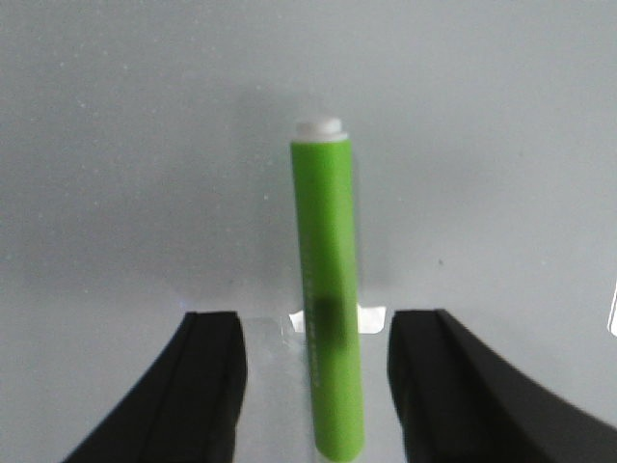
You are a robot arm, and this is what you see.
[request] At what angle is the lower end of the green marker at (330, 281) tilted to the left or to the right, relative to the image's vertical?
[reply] 2 degrees right
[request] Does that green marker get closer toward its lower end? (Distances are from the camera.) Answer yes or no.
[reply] no
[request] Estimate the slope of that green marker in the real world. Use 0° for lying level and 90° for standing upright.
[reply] 4 degrees
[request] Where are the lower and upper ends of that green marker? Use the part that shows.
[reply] (338, 461) and (323, 118)
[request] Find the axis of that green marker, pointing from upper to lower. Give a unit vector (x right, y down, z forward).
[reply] x=0.05, y=0.95, z=0.32
